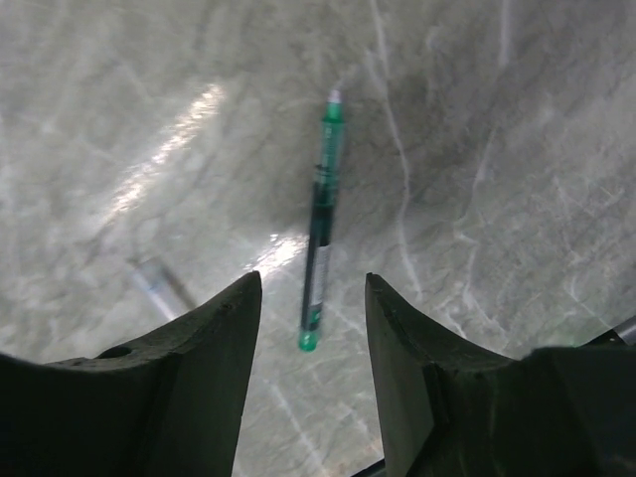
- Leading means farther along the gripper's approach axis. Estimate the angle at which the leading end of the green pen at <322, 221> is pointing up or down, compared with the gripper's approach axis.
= Up by 65 degrees
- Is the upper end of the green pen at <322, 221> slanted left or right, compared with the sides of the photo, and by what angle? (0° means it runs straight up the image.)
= Right by 7 degrees
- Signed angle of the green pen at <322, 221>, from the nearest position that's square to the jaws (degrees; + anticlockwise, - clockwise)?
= -7
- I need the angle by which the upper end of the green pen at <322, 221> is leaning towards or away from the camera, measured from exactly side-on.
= Towards by 26 degrees
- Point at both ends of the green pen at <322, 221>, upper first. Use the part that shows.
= <337, 90> and <306, 351>
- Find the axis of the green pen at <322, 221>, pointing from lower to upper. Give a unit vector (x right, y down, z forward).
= x=0.10, y=-0.90, z=-0.43
